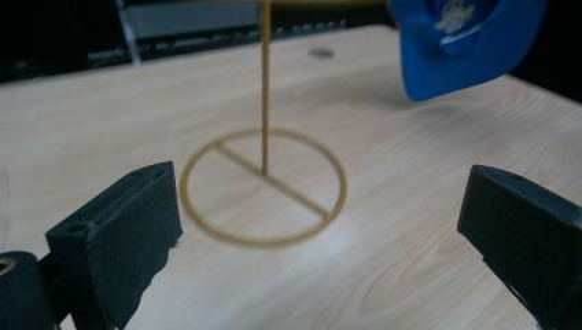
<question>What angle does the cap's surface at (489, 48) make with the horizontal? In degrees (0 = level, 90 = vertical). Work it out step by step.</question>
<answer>Normal (right, down, forward): (-0.18, 0.69, -0.70)
Up: (0.06, -0.75, -0.66)
Result: 86°</answer>
